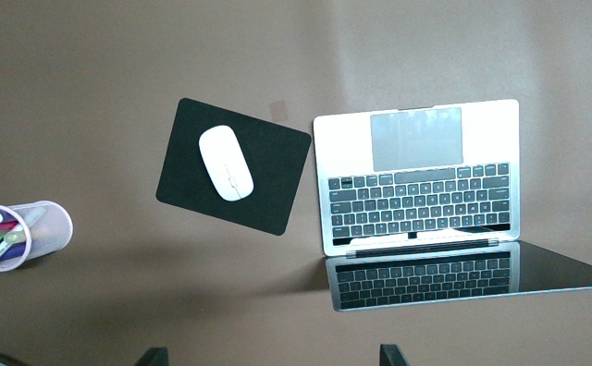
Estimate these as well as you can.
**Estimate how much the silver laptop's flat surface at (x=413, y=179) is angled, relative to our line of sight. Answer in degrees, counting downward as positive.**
2

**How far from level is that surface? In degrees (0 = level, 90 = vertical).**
1°

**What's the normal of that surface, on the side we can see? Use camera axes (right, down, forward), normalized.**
(-0.01, 0.04, -1.00)

